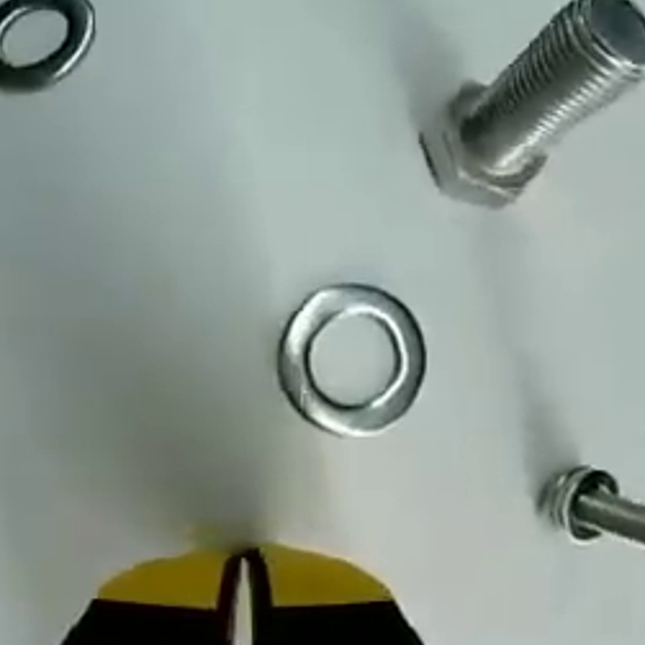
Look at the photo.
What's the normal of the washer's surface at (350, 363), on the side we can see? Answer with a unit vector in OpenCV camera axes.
x=0.18, y=-0.09, z=-0.98
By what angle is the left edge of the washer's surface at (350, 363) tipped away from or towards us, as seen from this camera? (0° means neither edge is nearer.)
13 deg towards us
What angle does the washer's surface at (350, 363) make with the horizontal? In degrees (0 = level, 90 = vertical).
0 deg
